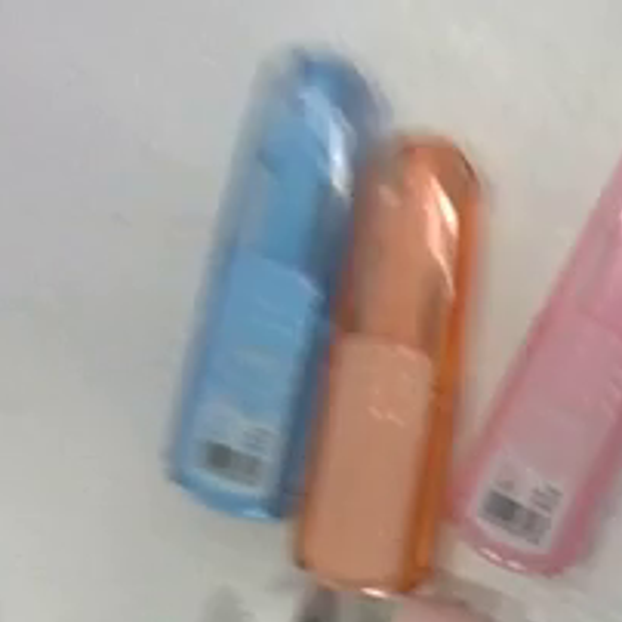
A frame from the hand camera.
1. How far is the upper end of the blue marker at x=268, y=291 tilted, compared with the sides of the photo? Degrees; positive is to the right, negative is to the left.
13
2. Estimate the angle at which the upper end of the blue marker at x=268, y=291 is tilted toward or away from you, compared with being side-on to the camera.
away from me by 1 deg
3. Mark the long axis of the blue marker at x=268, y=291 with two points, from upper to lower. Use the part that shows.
x=323, y=53 and x=218, y=509
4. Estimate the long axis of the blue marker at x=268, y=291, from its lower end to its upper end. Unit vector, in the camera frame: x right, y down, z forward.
x=0.27, y=-0.96, z=0.02
